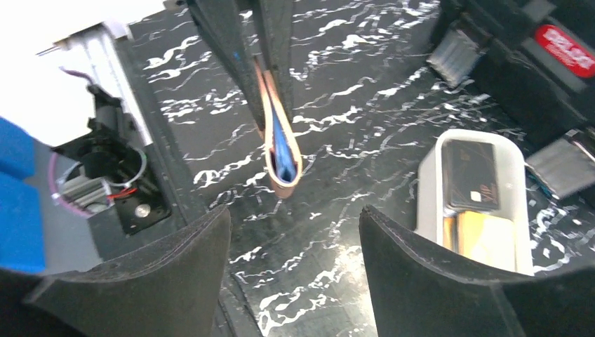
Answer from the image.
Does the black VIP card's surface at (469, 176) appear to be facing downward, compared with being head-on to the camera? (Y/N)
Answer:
N
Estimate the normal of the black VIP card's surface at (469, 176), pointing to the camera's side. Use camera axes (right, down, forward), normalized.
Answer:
[-0.06, -0.38, -0.92]
